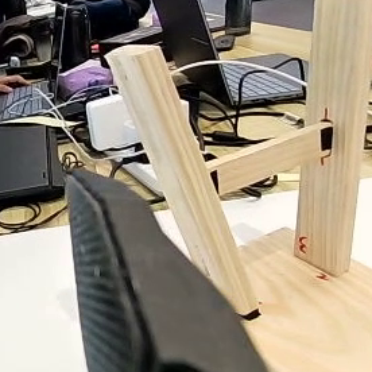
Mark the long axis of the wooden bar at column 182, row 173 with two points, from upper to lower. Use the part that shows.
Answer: column 129, row 43 and column 242, row 317
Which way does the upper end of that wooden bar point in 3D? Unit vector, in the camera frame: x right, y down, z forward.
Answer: (-0.32, -0.85, -0.43)
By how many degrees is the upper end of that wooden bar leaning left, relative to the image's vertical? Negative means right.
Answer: 23
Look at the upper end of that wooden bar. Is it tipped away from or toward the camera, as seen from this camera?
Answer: Toward
